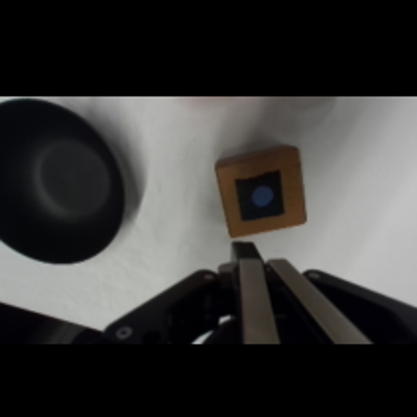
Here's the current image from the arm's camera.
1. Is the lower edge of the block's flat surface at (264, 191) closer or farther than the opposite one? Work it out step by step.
Normal (right, down, forward): x=-0.09, y=0.23, z=-0.97
Result: farther
